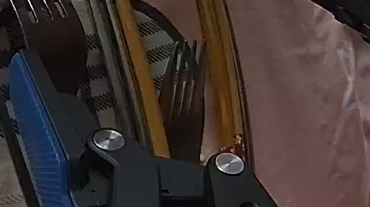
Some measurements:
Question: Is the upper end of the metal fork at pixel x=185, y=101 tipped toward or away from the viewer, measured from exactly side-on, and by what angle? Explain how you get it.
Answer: Ends: upper x=184, y=39; lower x=182, y=163
Axis, lower to upper (right, down, forward): [-0.03, -0.97, 0.24]
Result: 15 degrees away

